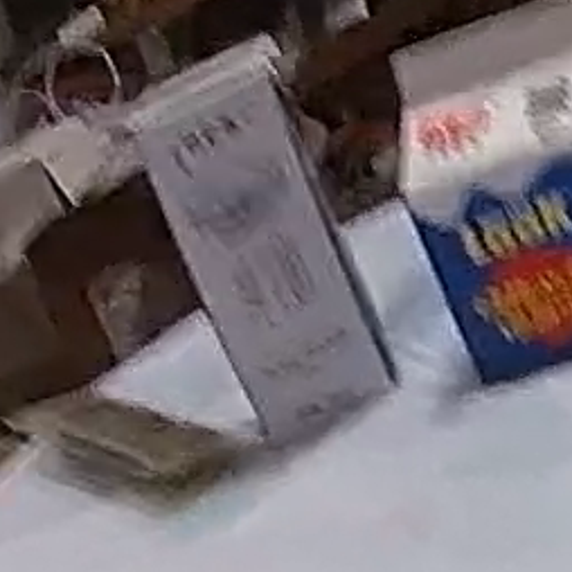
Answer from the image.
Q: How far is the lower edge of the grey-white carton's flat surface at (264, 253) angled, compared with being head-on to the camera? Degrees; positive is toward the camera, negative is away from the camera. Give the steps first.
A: Normal (right, down, forward): x=-0.03, y=0.36, z=-0.93
Result: -20
